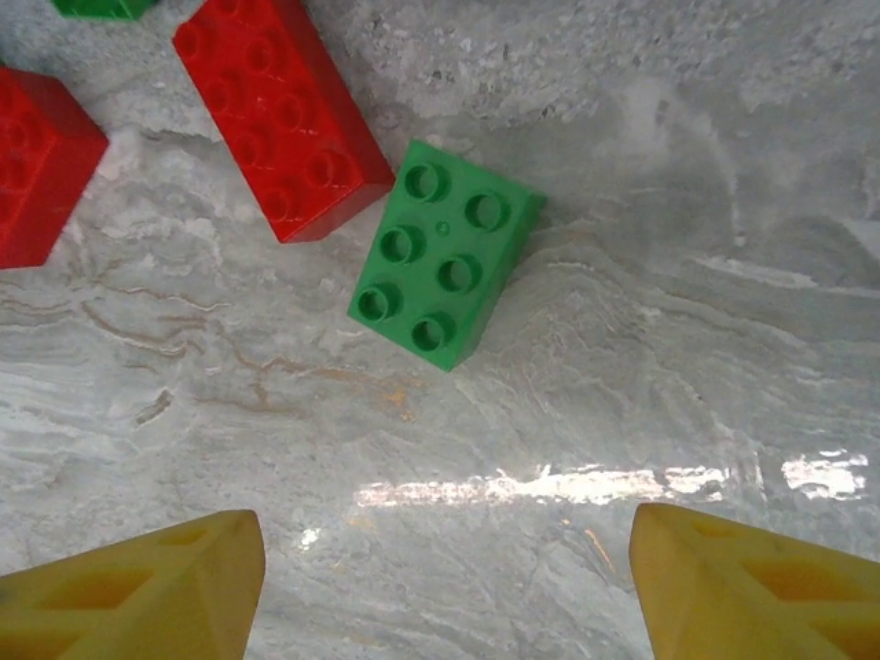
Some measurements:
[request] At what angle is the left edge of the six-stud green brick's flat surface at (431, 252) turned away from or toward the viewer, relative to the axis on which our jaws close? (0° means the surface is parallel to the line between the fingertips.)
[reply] 21 deg away
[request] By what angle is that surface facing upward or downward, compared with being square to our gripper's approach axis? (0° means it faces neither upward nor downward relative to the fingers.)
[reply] 14 deg up
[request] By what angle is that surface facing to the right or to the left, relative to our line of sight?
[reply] 23 deg left
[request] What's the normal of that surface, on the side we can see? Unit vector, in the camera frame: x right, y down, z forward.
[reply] [-0.37, 0.19, -0.91]
